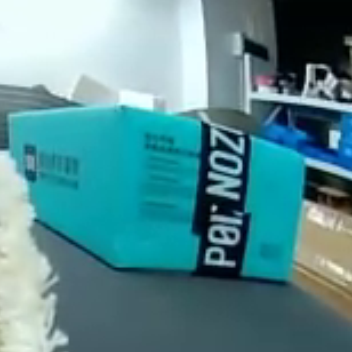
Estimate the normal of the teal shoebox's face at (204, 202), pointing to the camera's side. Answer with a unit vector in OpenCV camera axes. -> [0.56, 0.12, -0.82]
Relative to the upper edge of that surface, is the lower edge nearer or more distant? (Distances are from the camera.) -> More distant.
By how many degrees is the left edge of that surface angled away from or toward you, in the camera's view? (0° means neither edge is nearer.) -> Toward by 37 degrees.
